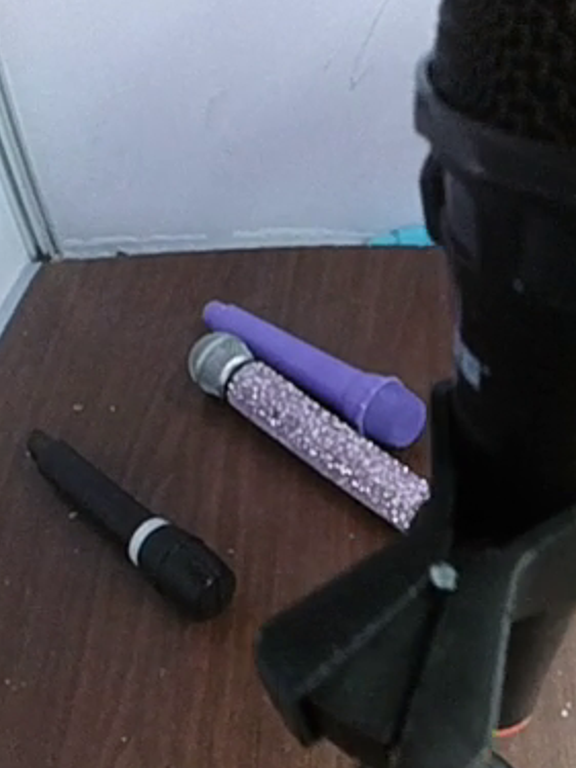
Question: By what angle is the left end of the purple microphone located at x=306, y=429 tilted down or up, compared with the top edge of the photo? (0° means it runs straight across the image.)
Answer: 36 deg up

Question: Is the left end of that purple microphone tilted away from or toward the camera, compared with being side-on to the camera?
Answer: Away

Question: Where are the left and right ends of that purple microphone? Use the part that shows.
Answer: x=194, y=345 and x=419, y=511

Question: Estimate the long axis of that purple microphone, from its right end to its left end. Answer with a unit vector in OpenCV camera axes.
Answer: x=-0.69, y=-0.49, z=0.54

